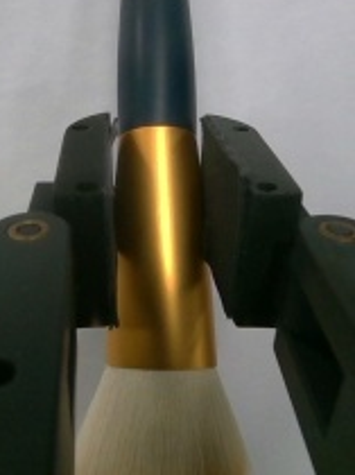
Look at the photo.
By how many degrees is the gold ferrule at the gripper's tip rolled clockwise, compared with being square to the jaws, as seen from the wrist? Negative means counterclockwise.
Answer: -3
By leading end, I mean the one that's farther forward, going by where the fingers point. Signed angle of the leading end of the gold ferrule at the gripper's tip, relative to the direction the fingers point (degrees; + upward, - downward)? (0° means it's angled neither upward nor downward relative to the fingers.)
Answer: 60
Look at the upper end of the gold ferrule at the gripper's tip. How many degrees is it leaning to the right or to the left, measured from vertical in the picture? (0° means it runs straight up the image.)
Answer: 4 degrees left
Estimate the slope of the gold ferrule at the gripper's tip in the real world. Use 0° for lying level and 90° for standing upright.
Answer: 7 degrees
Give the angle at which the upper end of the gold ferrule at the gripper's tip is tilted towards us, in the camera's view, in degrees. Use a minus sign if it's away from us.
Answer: -7
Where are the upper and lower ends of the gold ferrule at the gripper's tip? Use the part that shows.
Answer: (154, 128) and (169, 369)
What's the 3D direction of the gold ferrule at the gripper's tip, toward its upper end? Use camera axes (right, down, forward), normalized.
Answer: [-0.07, -0.99, 0.13]
